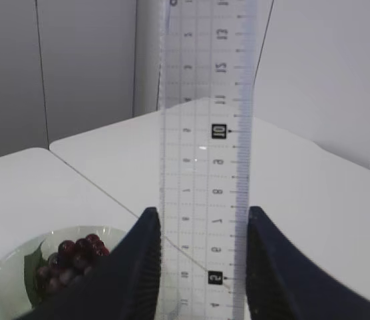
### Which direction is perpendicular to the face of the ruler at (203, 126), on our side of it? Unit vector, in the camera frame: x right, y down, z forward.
x=-0.18, y=0.14, z=-0.97

